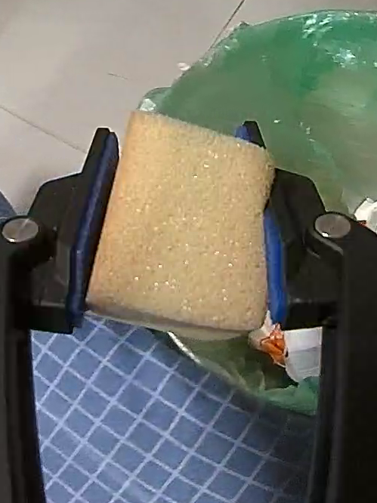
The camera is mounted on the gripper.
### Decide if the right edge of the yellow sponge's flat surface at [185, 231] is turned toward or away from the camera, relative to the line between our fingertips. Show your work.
Normal (right, down, forward): [0.19, -0.20, -0.96]
Line between the fingertips: [1.00, -0.01, 0.03]
Result: Away

